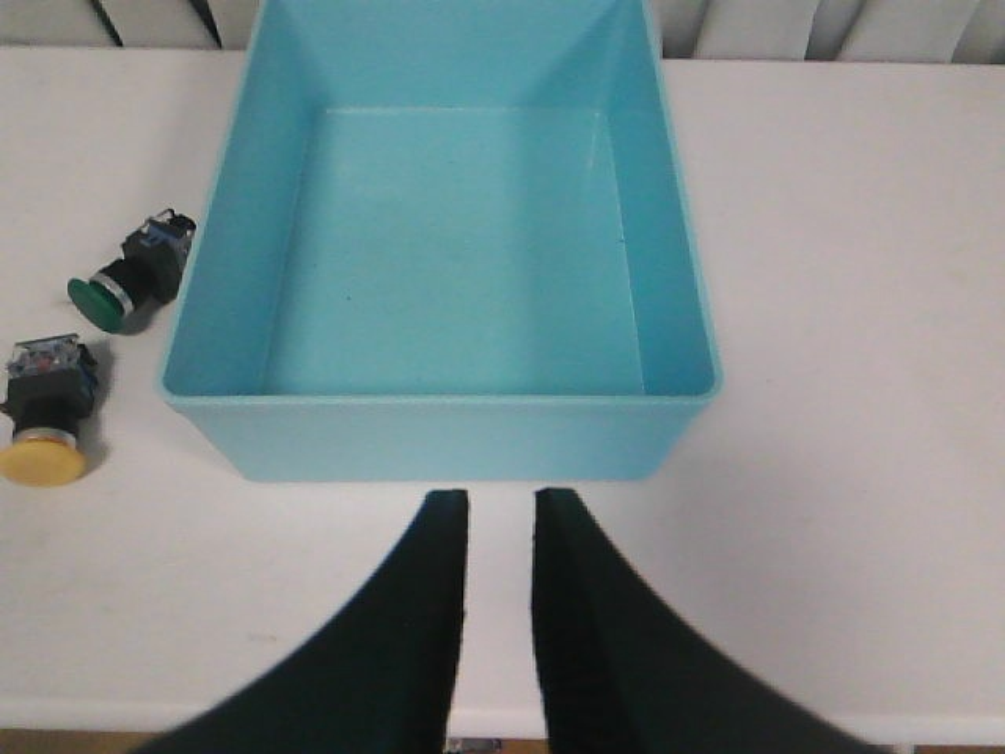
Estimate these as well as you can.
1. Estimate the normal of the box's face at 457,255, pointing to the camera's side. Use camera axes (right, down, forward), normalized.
(0.02, -0.52, -0.85)
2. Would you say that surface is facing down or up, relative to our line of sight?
up
